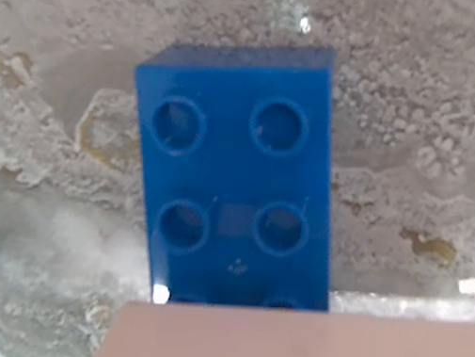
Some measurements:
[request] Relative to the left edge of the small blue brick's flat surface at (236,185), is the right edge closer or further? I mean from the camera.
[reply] Closer.
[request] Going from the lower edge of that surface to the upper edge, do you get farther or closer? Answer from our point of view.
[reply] Closer.
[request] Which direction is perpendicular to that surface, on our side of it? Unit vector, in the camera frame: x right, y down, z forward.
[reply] (-0.15, 0.33, -0.93)
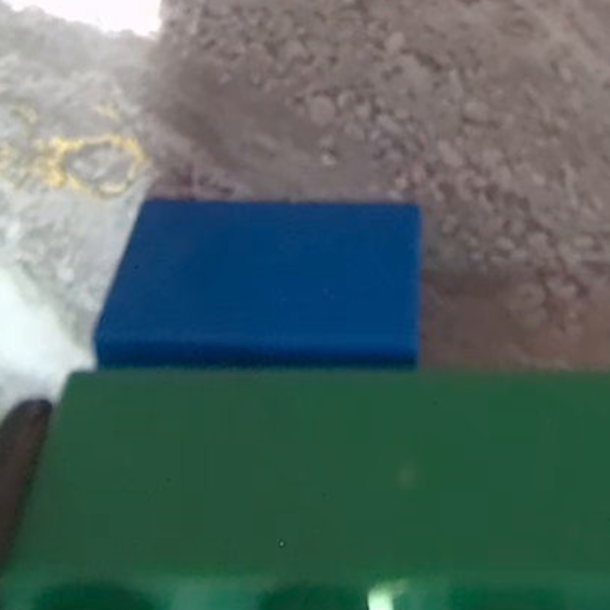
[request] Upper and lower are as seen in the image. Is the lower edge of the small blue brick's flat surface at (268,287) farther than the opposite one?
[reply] No.
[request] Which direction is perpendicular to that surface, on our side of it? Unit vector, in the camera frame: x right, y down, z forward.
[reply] (-0.05, -0.65, -0.76)
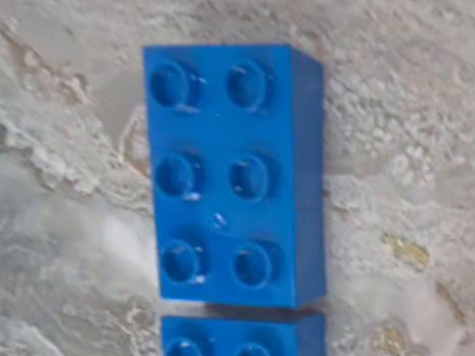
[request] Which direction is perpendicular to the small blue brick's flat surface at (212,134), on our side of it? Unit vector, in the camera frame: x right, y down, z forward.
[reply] (-0.40, -0.02, -0.92)
